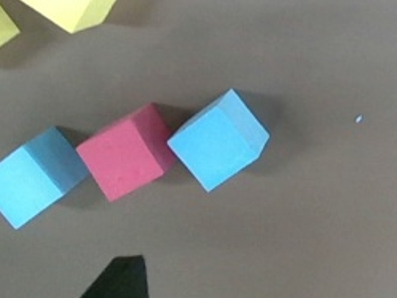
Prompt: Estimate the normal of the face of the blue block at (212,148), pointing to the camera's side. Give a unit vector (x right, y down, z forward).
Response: [-0.29, 0.32, -0.90]

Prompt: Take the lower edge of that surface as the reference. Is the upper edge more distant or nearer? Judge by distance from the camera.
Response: nearer

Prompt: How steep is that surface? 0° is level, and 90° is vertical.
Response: 1°

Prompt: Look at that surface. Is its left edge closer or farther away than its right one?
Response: farther away

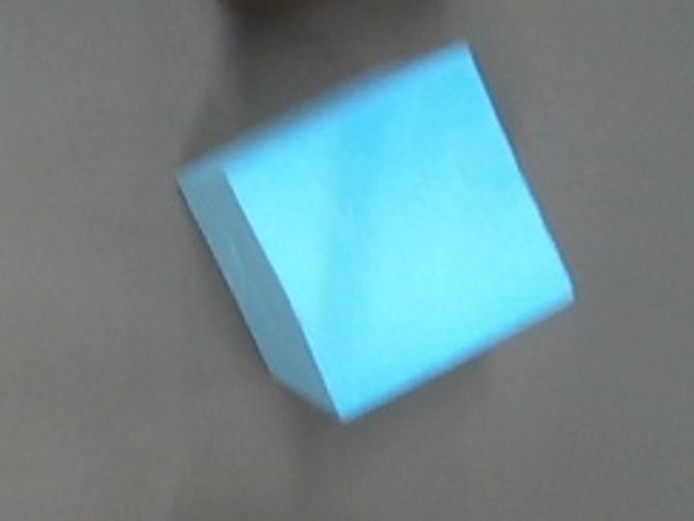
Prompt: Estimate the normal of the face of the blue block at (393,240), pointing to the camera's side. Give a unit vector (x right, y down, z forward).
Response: [0.31, 0.07, -0.95]

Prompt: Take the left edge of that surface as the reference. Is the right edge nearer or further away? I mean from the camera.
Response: further away

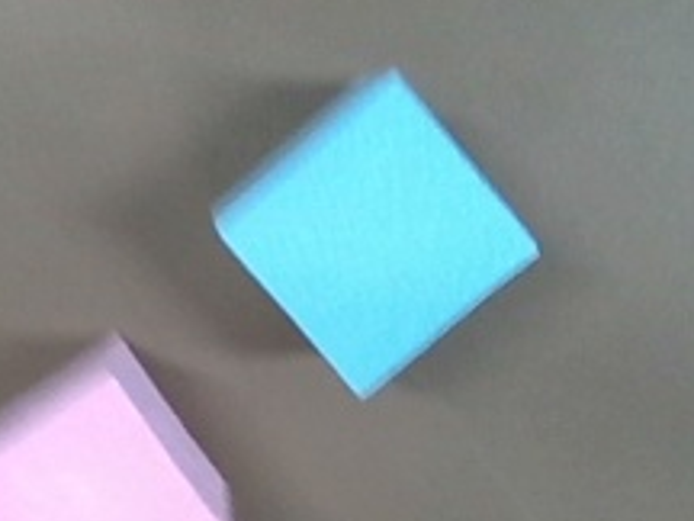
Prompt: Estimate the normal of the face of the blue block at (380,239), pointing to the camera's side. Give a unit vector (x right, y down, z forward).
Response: [0.12, 0.12, -0.99]

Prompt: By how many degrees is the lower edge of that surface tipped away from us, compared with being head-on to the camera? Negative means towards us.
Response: 6

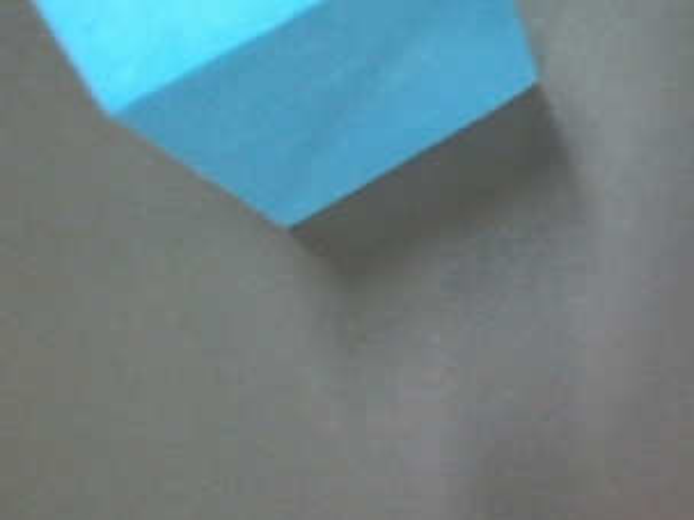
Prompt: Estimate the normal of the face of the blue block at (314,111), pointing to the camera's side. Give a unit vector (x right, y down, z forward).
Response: [0.45, 0.82, -0.35]

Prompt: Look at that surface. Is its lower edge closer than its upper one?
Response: nope

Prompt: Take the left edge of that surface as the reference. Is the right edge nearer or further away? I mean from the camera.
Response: further away

